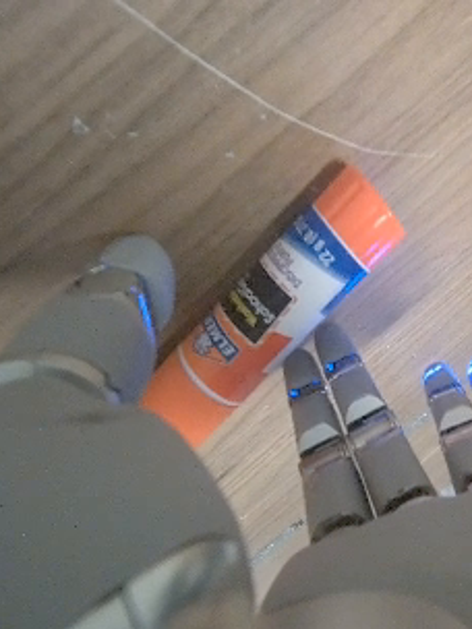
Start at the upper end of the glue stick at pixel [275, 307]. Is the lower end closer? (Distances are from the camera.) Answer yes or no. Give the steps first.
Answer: Ends: lower [165, 424]; upper [379, 195]
Axis, upper to lower (right, down, forward): [-0.66, 0.70, 0.28]
Result: no
